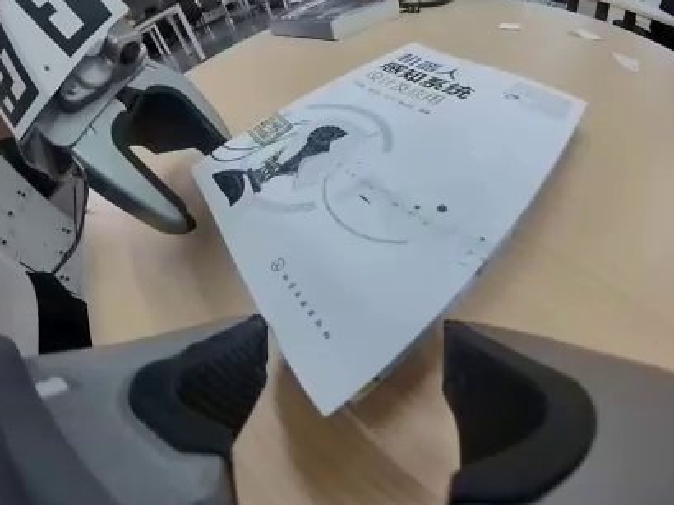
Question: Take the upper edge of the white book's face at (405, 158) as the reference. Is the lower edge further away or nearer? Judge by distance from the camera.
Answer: nearer

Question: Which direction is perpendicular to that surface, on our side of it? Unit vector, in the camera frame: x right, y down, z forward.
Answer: (-0.20, -0.44, -0.88)

